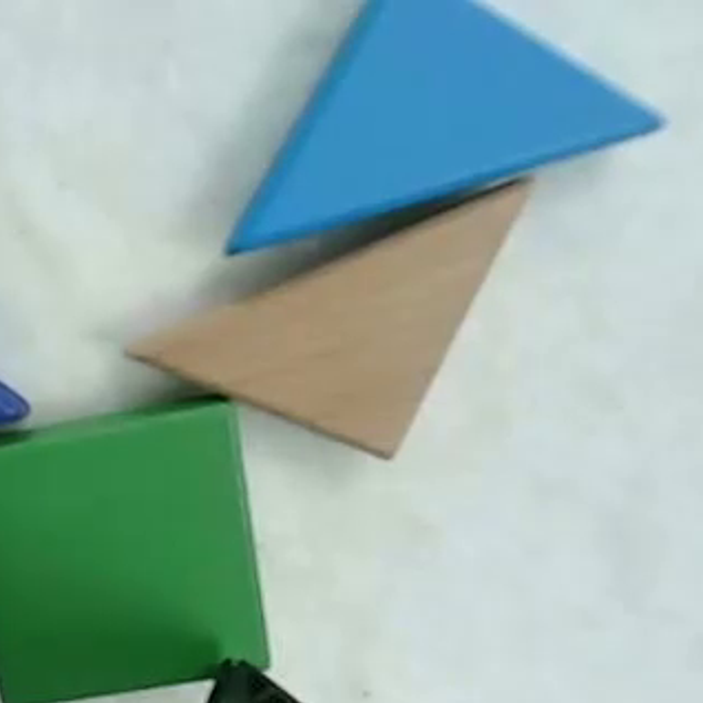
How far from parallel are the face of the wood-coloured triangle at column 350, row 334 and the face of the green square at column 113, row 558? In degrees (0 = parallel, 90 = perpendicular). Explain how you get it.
Normal (right, down, forward): x=0.19, y=0.16, z=-0.97
Other normal: x=0.22, y=0.16, z=-0.96
Result: 2°
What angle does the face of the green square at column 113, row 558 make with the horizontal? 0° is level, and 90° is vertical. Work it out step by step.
Normal (right, down, forward): x=0.22, y=0.16, z=-0.96
Up: x=0.20, y=0.14, z=-0.97
Result: 1°
